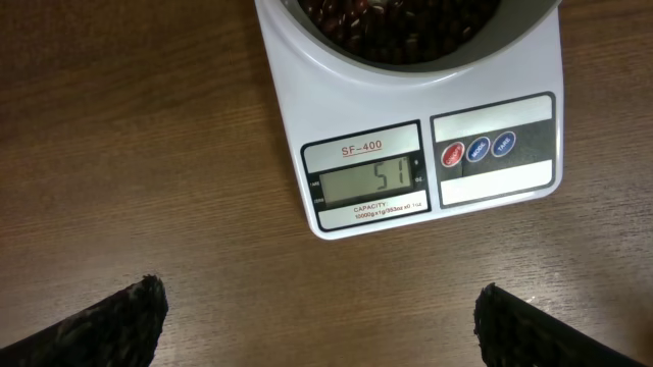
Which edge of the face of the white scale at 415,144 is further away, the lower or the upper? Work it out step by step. Normal (right, down, forward): x=0.00, y=0.28, z=-0.96
Result: lower
